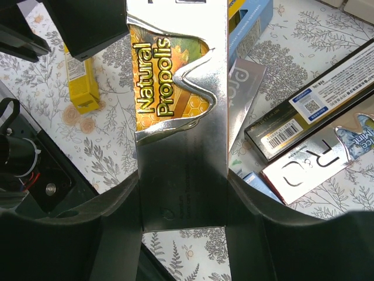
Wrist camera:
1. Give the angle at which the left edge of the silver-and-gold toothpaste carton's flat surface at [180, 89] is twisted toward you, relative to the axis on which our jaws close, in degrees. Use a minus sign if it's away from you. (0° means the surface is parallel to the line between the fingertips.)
1
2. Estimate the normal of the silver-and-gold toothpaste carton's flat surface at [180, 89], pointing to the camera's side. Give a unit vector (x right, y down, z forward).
[0.02, 0.10, -0.99]
